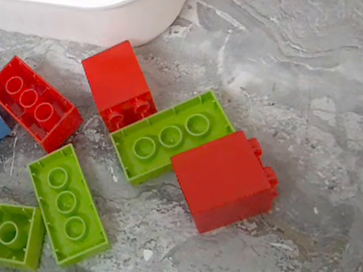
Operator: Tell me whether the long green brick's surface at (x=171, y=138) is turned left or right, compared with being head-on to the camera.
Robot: left
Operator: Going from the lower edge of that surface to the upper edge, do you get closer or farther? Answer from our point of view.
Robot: farther
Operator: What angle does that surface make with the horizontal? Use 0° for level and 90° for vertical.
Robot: 1 deg
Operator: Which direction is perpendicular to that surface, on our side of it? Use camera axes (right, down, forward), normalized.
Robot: [-0.12, -0.41, -0.91]
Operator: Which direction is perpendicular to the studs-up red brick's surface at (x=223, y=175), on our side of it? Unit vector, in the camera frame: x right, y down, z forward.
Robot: [-0.13, -0.41, -0.90]
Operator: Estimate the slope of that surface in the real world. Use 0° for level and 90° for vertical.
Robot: 1 deg
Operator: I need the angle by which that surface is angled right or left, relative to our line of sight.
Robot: left by 4 deg
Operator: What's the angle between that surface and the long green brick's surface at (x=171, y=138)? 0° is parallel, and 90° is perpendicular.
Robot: 1 deg
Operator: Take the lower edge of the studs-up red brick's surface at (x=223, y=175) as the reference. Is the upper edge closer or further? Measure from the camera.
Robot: further
